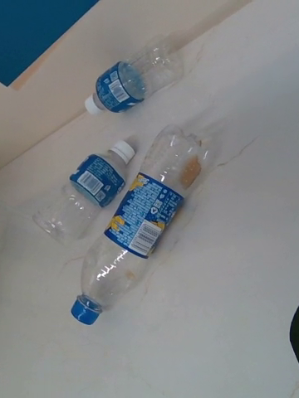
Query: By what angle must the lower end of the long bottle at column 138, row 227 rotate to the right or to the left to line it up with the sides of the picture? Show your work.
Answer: Ends: lower column 85, row 324; upper column 189, row 133
Result: Turn it right by 29 degrees
